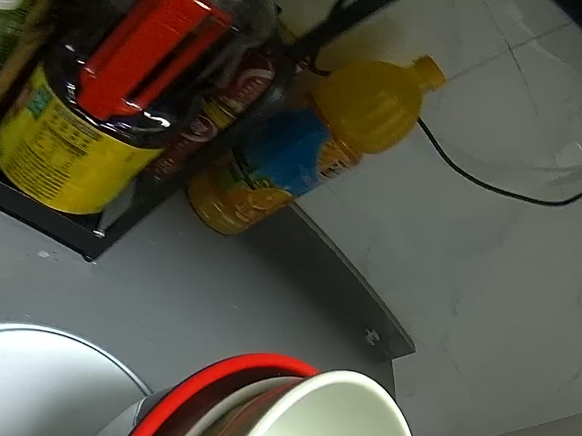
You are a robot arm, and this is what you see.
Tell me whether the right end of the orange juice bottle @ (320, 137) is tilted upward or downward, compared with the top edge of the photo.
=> Upward
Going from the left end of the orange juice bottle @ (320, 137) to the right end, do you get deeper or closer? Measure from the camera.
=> Closer
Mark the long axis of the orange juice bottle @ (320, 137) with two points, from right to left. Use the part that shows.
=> (436, 64) and (202, 219)
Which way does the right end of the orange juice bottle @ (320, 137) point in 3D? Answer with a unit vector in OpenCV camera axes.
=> [0.81, -0.52, -0.28]
